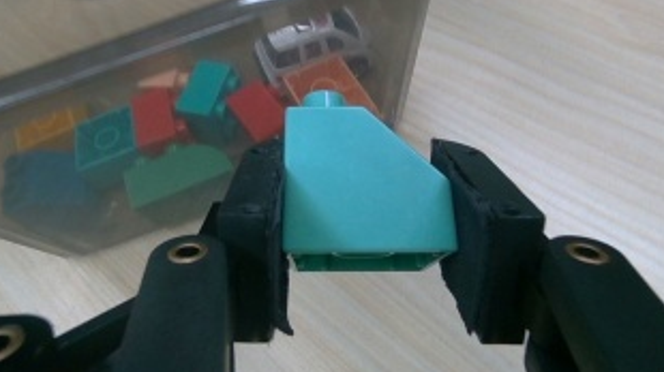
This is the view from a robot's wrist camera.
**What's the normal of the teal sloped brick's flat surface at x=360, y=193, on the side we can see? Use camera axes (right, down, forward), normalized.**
[0.01, -0.43, -0.90]

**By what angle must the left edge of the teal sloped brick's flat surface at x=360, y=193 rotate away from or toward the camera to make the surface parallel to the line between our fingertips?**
Turn it toward the camera by 1 degree.

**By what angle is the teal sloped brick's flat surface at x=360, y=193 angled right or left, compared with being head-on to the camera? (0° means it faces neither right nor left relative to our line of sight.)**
Right by 4 degrees.

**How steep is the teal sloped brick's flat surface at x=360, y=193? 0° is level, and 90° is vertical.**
6 degrees.

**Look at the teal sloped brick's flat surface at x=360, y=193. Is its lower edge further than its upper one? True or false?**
False.

